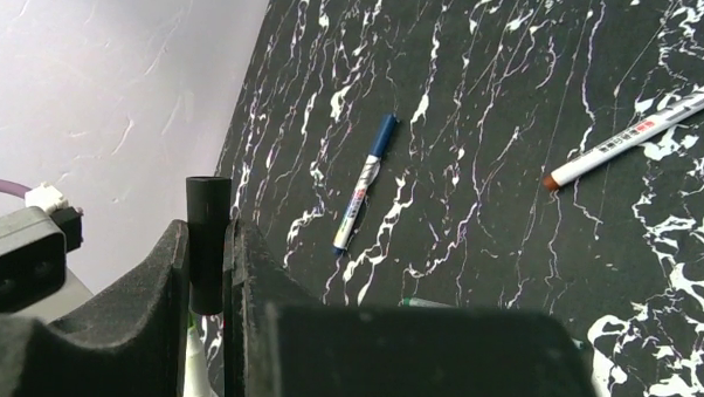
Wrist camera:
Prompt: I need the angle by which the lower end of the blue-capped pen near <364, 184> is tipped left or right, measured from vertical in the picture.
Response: 22 degrees left

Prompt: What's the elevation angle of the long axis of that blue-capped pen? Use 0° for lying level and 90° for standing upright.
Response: 0 degrees

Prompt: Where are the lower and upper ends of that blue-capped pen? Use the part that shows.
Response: <335, 253> and <392, 114>

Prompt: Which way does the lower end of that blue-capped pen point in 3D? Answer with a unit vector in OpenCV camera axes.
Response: (-0.38, 0.93, 0.02)

